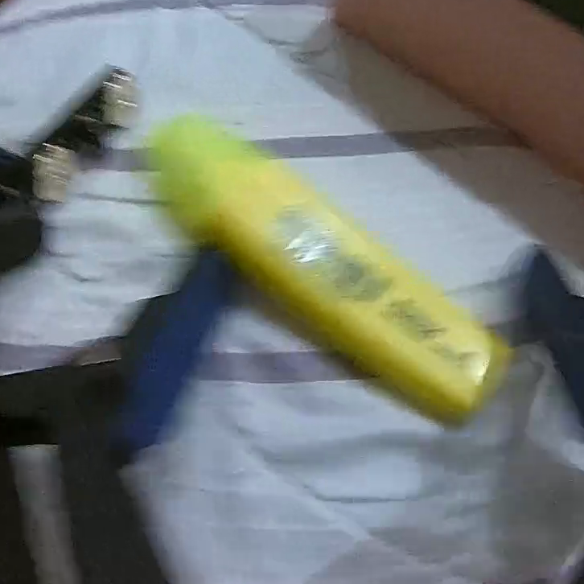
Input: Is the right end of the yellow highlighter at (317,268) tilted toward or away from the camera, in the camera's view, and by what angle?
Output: Toward by 15°
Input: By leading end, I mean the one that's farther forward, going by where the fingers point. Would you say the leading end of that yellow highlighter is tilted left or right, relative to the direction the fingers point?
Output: Left
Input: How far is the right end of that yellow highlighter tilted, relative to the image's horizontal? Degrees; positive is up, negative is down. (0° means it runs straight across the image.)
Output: -39
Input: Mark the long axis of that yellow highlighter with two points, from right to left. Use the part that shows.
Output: (489,398) and (157,124)
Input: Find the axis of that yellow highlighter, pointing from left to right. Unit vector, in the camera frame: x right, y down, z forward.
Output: [0.74, 0.64, -0.23]
